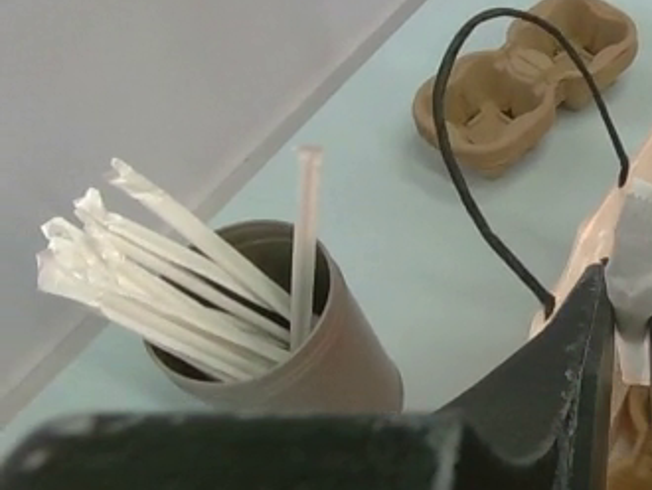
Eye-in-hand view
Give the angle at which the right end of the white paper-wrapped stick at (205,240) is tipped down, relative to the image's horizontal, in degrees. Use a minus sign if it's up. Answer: 39
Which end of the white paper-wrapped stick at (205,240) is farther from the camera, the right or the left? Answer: the right end
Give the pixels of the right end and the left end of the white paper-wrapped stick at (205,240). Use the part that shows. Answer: (293,310) and (110,163)
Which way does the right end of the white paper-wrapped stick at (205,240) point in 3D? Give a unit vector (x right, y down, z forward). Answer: [0.66, 0.64, 0.39]
